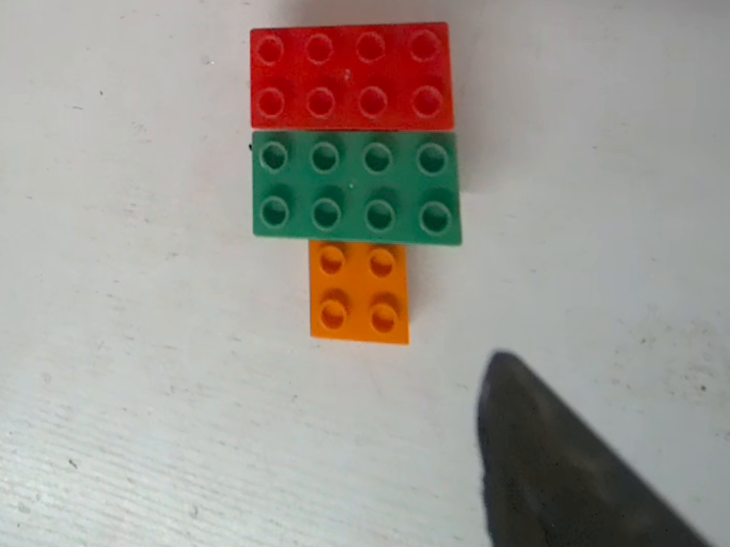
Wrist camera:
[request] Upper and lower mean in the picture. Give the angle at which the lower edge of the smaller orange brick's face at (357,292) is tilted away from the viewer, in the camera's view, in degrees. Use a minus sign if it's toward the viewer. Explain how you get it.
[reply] Normal (right, down, forward): [-0.02, 0.26, -0.97]
Result: 16
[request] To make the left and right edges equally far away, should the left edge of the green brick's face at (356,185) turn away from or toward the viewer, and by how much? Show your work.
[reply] Normal (right, down, forward): [-0.03, 0.15, -0.99]
Result: turn it toward the viewer by 2°
